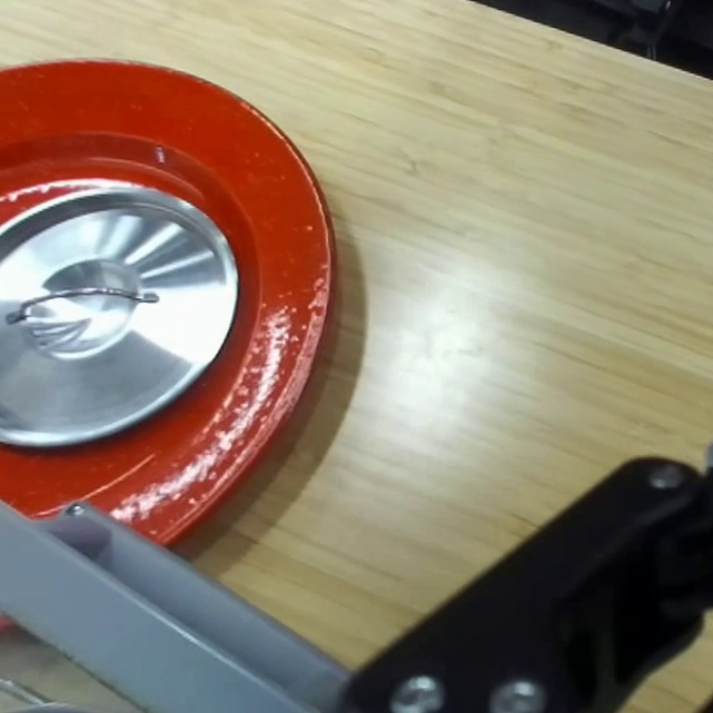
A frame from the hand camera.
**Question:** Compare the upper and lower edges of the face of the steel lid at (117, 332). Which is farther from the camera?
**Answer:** upper

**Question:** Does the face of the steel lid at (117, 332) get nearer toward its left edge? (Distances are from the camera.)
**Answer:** no

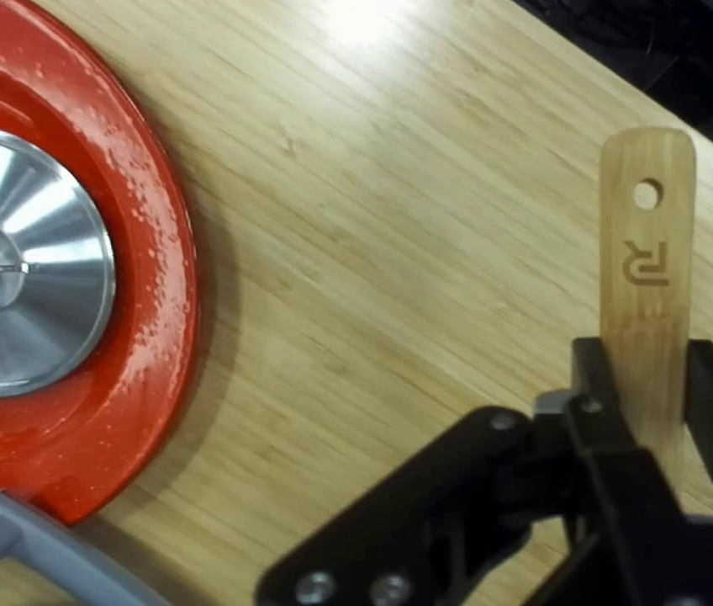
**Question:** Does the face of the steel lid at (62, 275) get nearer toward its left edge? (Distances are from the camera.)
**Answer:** no

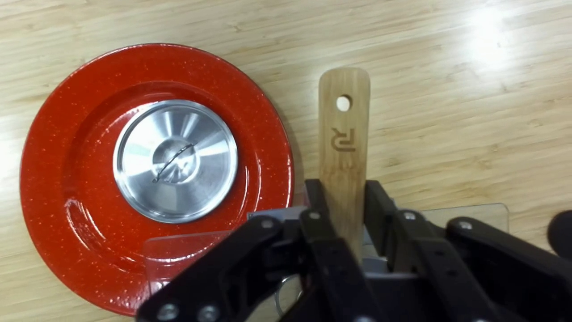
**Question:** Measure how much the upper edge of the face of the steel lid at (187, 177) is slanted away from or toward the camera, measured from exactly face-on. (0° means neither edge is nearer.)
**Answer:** 1° away

